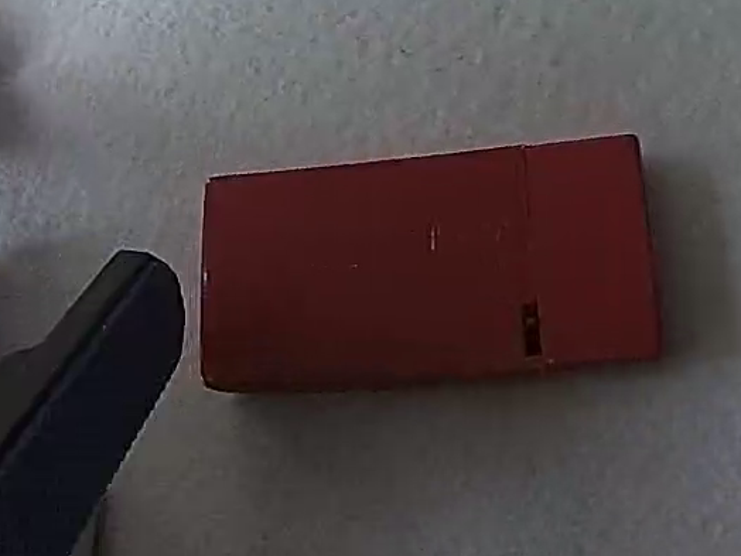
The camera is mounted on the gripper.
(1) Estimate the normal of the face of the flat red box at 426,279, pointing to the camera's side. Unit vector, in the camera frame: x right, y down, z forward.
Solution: [-0.32, -0.18, -0.93]
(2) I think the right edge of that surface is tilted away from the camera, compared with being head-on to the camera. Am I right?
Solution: no
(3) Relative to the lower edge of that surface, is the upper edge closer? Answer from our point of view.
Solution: no
